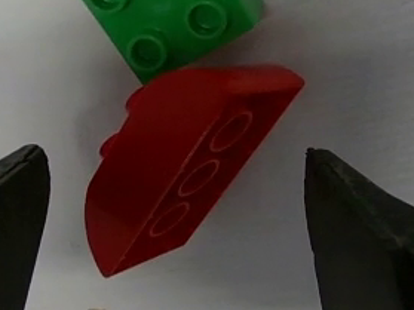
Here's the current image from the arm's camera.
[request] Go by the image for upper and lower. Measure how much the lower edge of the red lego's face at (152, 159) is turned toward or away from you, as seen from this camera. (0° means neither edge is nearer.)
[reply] 15° away
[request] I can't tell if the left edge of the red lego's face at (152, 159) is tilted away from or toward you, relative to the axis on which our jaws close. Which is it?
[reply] away
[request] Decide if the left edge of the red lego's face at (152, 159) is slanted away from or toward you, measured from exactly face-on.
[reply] away
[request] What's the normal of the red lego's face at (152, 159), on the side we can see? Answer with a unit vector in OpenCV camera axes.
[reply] [-0.52, 0.21, -0.83]
